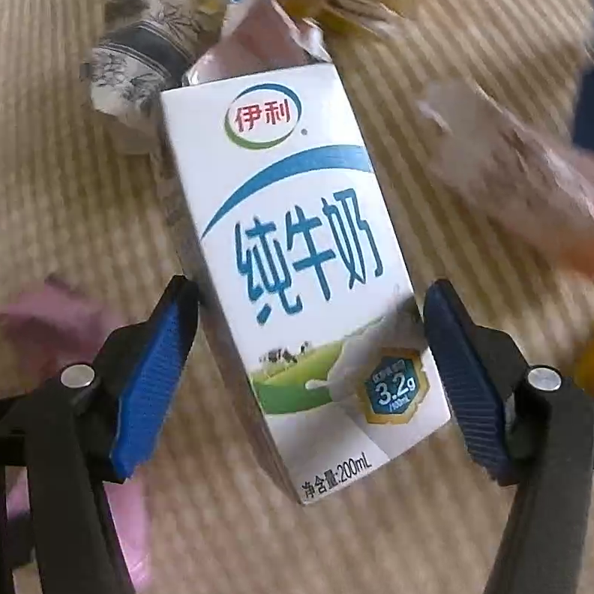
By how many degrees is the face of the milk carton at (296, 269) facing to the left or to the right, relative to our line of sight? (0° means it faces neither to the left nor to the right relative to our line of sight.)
to the right by 17°
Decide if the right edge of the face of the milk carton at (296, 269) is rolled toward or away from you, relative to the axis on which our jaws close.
away from me
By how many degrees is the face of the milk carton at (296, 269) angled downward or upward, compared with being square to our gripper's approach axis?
upward by 29°
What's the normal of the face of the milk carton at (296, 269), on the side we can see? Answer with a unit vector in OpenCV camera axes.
[0.30, 0.02, -0.96]
